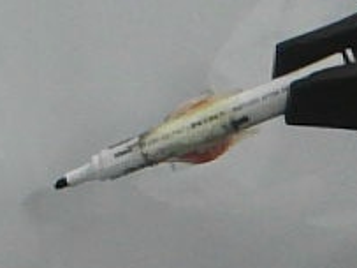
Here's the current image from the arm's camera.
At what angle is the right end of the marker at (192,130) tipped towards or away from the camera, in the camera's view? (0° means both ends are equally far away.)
Towards the camera by 11 deg.
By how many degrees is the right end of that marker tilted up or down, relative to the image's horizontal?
Up by 23 deg.
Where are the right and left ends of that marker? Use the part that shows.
(347,64) and (55,188)
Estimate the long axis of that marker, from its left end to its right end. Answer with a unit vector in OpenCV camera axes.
[0.90, -0.38, -0.20]
